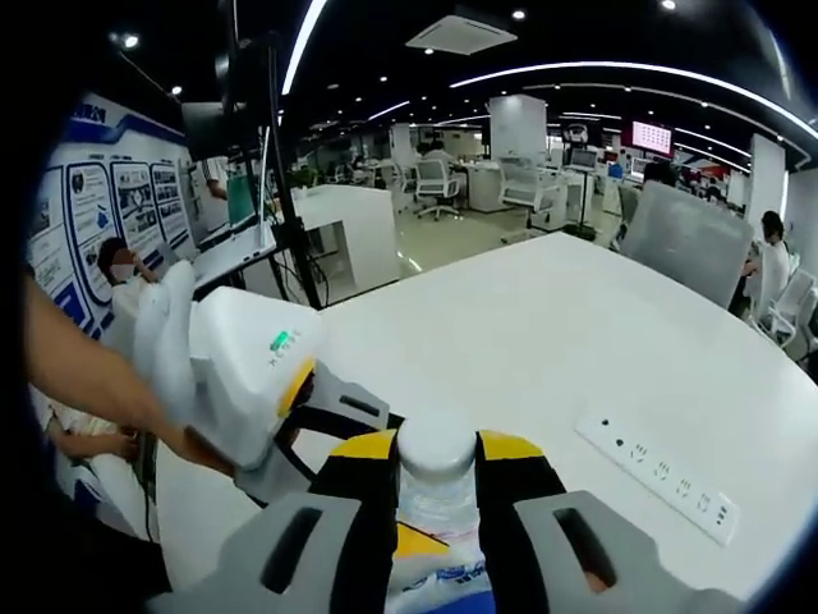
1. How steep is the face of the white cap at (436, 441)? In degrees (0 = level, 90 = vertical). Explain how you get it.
Normal (right, down, forward): [-0.12, -0.88, -0.47]
Up: [-0.12, -0.84, -0.53]
Result: 4 degrees
